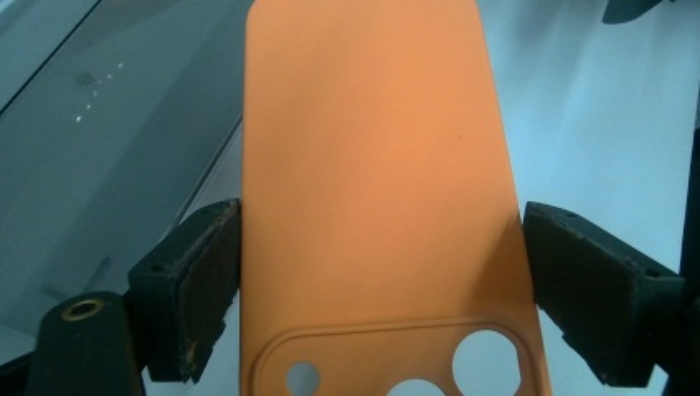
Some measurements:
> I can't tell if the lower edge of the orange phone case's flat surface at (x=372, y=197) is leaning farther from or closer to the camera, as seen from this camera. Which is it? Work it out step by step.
Normal (right, down, forward): [0.00, -0.29, -0.96]
Result: closer to the camera
